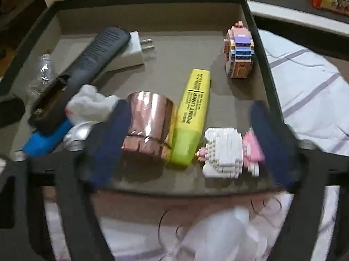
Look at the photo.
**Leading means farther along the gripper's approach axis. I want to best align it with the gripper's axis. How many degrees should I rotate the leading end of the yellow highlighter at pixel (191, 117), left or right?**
Turn it left by 12 degrees

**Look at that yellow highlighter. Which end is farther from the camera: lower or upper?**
Upper

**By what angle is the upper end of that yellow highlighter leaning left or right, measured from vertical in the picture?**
Right by 13 degrees

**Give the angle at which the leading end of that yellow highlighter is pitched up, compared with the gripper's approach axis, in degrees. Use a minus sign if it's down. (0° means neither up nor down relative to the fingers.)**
26

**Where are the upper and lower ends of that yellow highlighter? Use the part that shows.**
(201, 69) and (180, 164)

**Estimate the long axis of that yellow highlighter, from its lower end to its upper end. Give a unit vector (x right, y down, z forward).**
(0.24, -0.87, 0.43)

